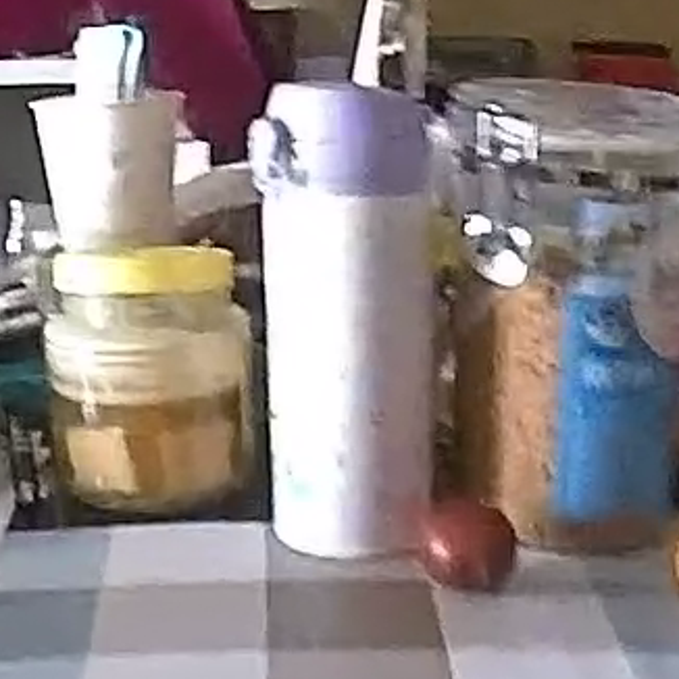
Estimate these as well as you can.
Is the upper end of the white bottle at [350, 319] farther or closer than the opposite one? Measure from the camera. closer
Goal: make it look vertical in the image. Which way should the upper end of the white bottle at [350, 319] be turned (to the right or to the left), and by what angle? 0°
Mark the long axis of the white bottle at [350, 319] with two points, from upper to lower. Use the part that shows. [347, 84] and [350, 557]
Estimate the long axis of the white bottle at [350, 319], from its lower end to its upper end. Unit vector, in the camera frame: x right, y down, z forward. x=0.00, y=-0.97, z=-0.22
